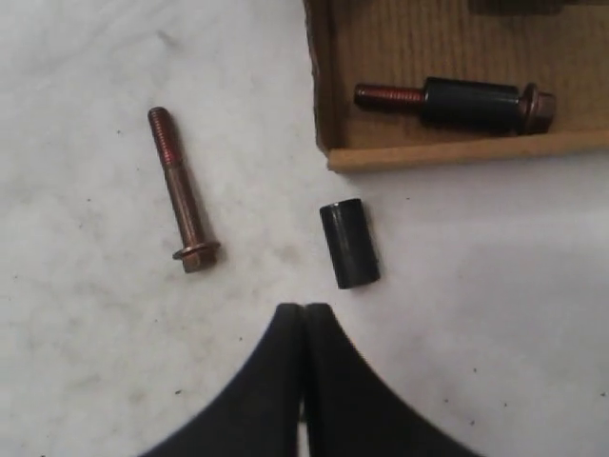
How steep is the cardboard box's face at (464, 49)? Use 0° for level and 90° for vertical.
2°.
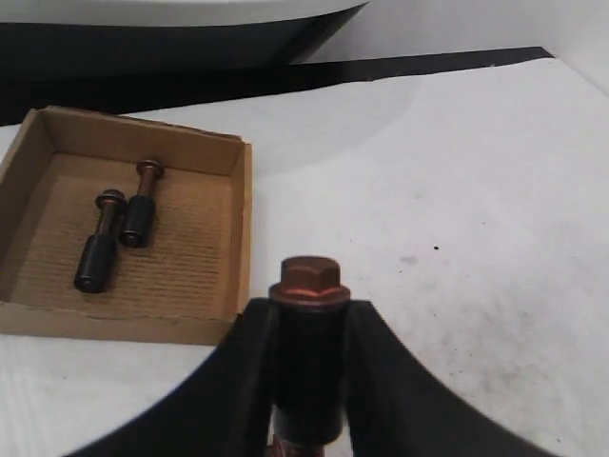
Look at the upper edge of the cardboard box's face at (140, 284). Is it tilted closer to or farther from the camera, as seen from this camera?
Farther from the camera.
